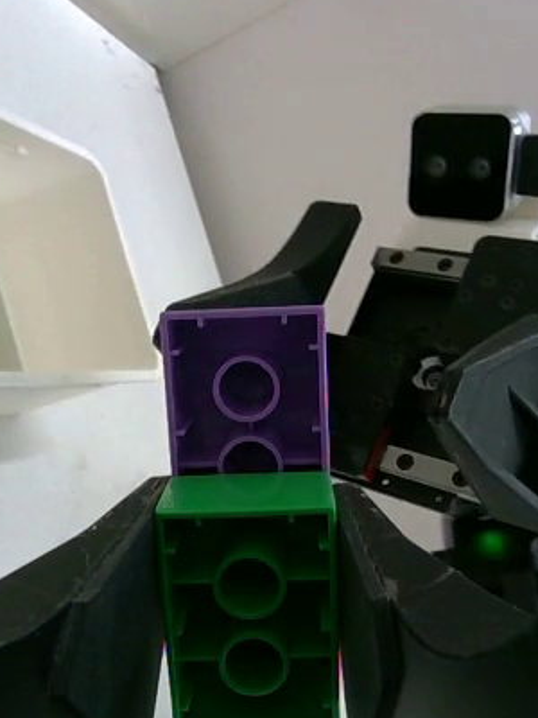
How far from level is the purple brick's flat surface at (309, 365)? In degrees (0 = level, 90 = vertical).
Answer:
76 degrees
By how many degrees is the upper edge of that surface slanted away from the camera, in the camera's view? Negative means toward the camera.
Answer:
-9
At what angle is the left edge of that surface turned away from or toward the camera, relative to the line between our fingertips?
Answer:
0 degrees
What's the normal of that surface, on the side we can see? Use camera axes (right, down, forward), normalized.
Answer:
x=-0.04, y=0.15, z=-0.99
